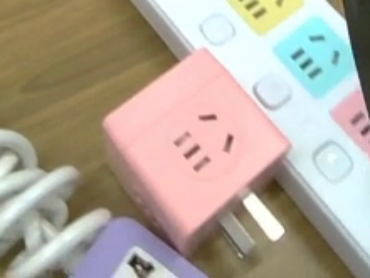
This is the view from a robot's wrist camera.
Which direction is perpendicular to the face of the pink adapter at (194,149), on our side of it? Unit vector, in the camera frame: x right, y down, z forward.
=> x=0.06, y=-0.32, z=-0.95
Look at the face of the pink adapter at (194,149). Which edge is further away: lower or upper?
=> upper
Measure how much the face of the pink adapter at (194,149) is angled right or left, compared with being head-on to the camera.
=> right by 4 degrees
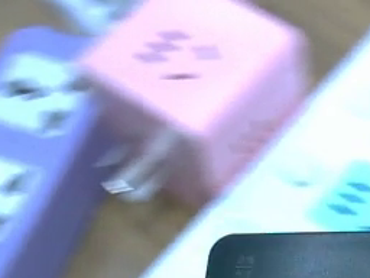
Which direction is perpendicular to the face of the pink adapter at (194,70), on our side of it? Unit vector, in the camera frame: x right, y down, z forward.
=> x=-0.20, y=-0.62, z=-0.76
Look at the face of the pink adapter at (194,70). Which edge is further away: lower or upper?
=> upper
